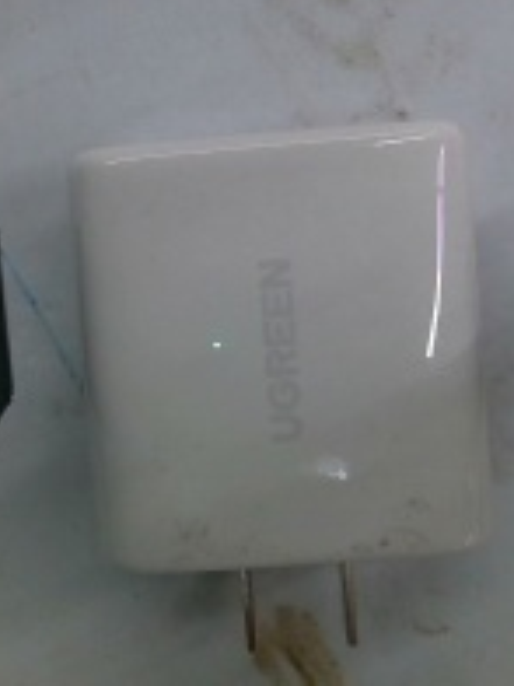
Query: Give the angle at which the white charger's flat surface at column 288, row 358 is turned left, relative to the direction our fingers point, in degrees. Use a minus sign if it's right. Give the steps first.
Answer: Normal (right, down, forward): [0.00, 0.09, -1.00]
Fingers: [-0.04, -0.40, 0.92]
Result: 3
